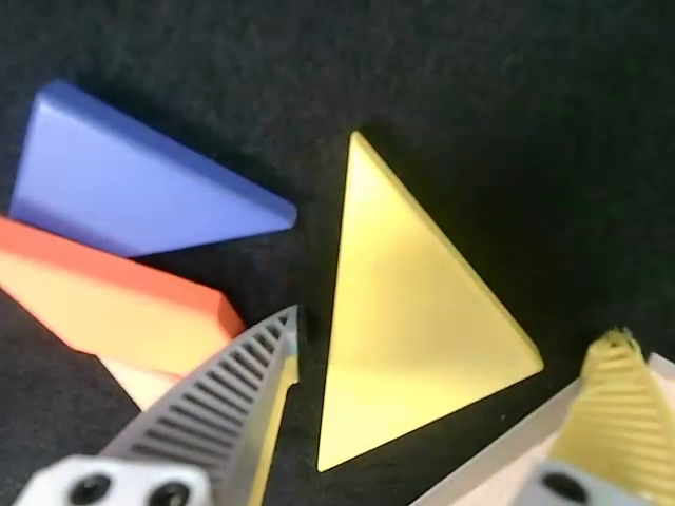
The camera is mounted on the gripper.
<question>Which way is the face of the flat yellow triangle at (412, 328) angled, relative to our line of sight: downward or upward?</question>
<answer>Down</answer>
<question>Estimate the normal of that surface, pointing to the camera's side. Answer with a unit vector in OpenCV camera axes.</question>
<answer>x=-0.08, y=0.57, z=-0.82</answer>
